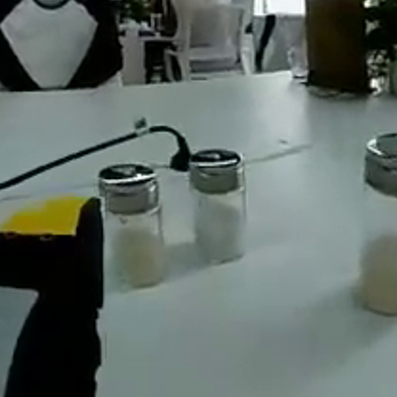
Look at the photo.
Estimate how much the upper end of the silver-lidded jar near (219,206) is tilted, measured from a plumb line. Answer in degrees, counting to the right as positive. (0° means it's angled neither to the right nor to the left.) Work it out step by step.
Ends: upper (216,149); lower (222,262)
Axis, lower to upper (right, down, forward): [-0.05, -0.92, -0.39]
Up: [-0.03, -0.89, -0.45]
Result: -1
